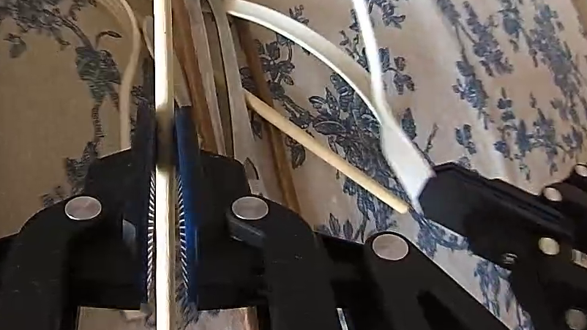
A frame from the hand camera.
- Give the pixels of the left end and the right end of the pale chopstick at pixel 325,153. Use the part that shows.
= 241,94 and 407,211
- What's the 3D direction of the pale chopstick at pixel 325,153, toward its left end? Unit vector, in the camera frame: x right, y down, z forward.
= x=-0.80, y=-0.58, z=-0.17
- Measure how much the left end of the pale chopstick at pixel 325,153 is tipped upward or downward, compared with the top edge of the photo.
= 35° up
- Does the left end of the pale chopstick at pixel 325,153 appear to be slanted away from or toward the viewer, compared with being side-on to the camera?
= Toward
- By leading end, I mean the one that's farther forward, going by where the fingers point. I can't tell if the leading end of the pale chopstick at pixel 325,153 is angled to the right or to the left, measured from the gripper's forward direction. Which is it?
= Left
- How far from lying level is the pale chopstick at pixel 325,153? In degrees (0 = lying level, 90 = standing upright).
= 4°
